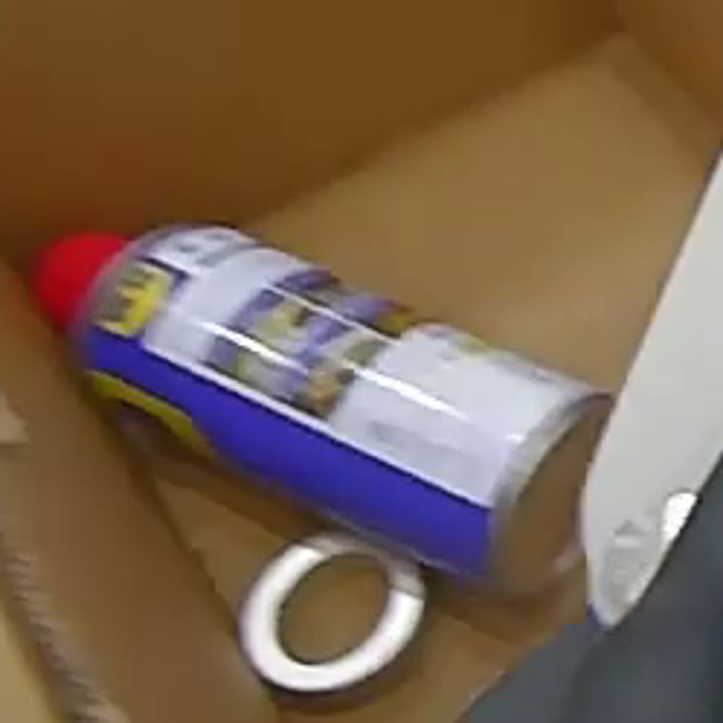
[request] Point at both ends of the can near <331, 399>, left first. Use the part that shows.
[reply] <44, 254> and <589, 526>
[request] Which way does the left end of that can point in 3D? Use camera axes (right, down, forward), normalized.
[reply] (-0.71, -0.41, 0.56)
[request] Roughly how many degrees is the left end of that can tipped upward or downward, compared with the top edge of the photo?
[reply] 27° up.
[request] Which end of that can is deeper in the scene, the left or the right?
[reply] Left.
